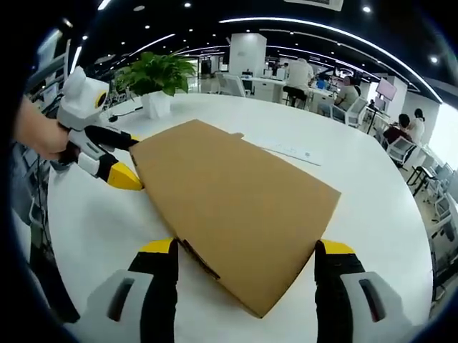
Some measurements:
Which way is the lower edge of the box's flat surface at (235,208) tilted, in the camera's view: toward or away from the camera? Toward
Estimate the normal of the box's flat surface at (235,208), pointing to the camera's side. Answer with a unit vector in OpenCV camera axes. x=-0.02, y=-0.77, z=-0.64
